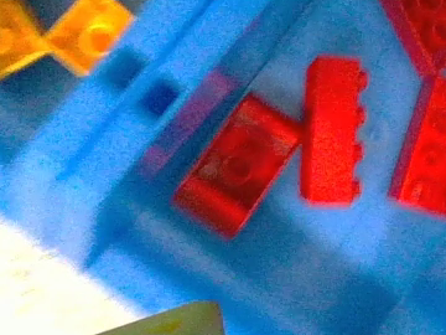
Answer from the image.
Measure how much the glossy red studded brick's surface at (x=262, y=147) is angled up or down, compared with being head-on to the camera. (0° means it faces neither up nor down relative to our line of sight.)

0 degrees

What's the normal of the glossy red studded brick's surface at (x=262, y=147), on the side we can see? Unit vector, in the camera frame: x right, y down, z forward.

[-0.07, 0.05, -1.00]

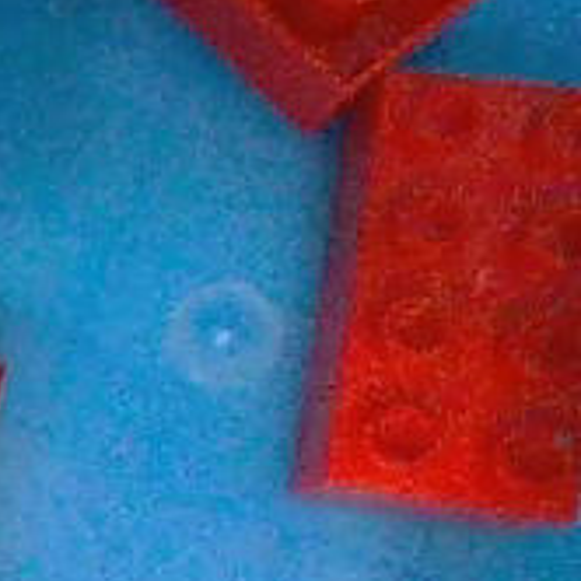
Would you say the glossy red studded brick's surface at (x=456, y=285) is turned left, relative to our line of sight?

No

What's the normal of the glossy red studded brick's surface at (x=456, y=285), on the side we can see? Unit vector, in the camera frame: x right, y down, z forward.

[0.25, -0.24, -0.94]

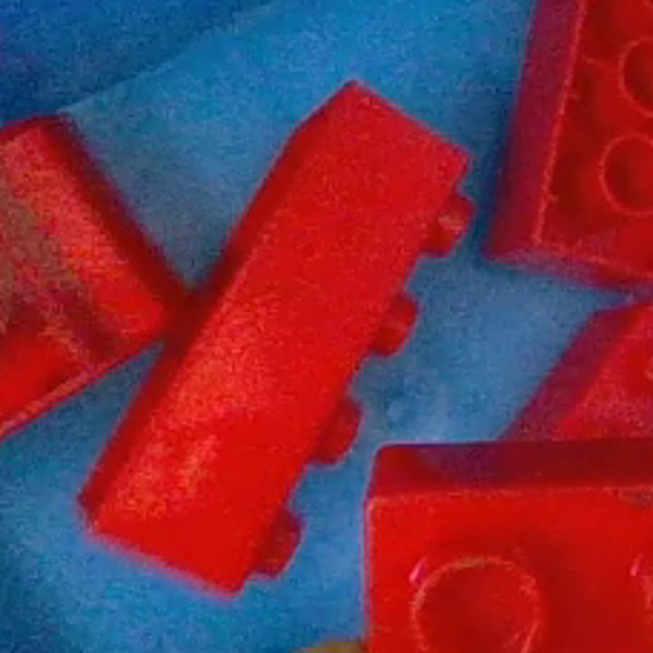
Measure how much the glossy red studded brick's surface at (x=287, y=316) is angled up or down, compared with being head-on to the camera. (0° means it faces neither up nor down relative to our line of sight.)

2 degrees up

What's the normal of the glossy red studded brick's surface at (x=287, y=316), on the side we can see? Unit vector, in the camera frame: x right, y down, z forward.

[0.24, -0.02, -0.97]

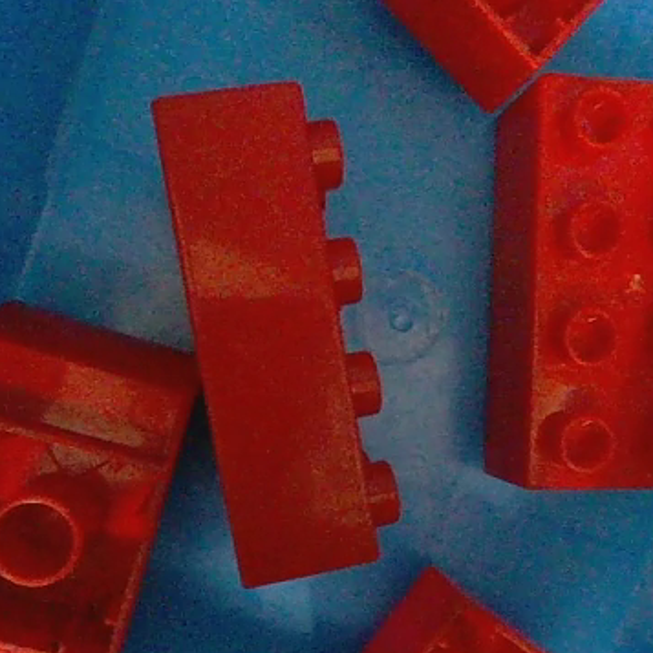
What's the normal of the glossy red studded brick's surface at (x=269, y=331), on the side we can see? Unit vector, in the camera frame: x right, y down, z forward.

[0.12, -0.04, -0.99]

